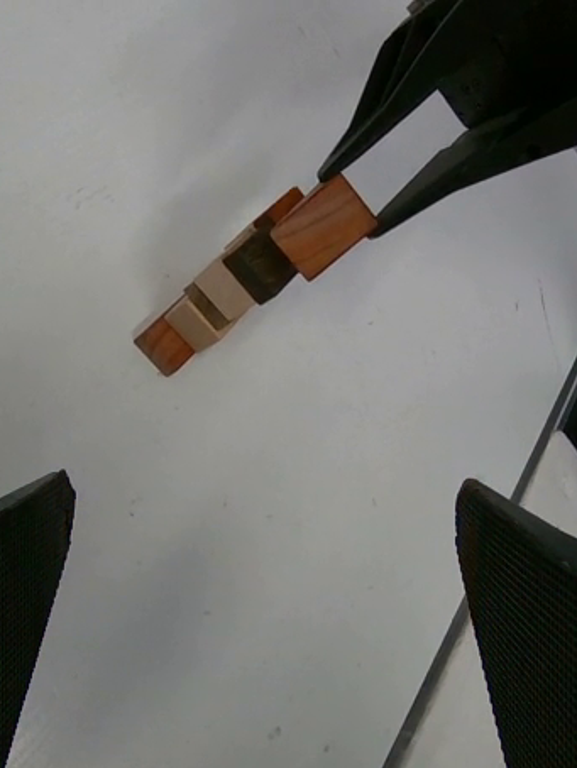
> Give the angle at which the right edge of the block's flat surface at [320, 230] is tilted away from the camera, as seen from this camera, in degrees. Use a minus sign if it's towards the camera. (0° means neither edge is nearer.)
5
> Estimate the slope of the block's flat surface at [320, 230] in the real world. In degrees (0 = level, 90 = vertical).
44 deg
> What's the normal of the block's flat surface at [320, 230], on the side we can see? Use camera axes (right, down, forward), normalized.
x=0.05, y=0.28, z=-0.96
